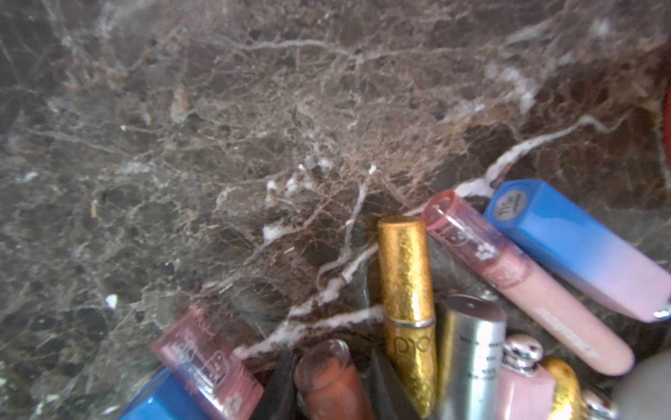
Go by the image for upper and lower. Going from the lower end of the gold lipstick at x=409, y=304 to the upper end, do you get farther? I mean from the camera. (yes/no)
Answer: no
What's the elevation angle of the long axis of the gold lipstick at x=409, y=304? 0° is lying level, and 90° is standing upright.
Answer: 2°
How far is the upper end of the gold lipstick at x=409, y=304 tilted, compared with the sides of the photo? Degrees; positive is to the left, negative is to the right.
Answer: 5
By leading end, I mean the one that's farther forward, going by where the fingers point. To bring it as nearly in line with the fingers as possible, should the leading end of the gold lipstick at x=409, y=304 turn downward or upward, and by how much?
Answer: turn it down by 68°
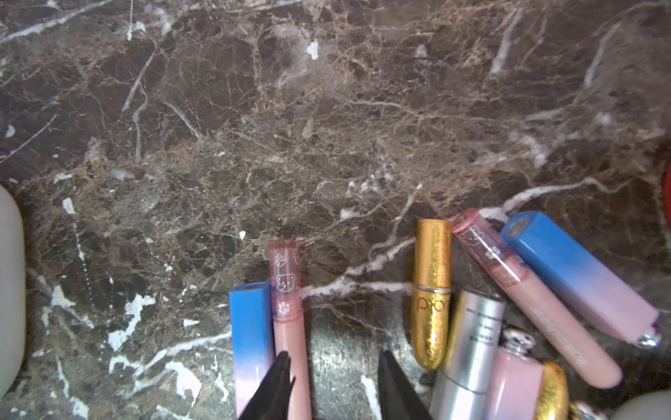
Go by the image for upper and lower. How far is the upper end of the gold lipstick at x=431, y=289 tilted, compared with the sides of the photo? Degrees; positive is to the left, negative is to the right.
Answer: -3
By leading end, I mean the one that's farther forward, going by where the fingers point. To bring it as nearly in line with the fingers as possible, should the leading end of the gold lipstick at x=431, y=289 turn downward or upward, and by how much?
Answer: turn it down by 61°
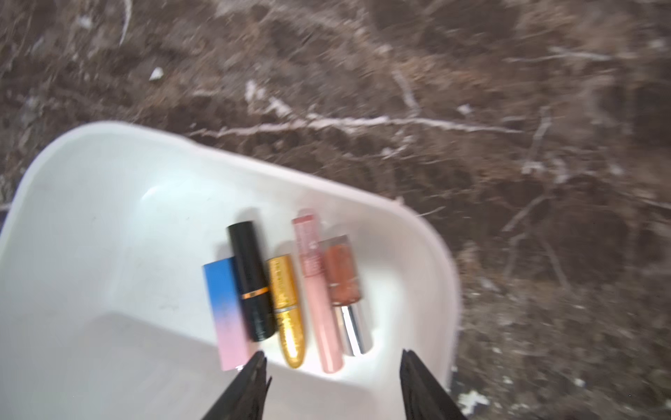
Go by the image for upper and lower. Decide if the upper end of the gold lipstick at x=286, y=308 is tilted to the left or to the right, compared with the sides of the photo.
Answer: left
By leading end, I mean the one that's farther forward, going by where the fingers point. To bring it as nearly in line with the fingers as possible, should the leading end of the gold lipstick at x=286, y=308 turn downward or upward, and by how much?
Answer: turn it down by 58°
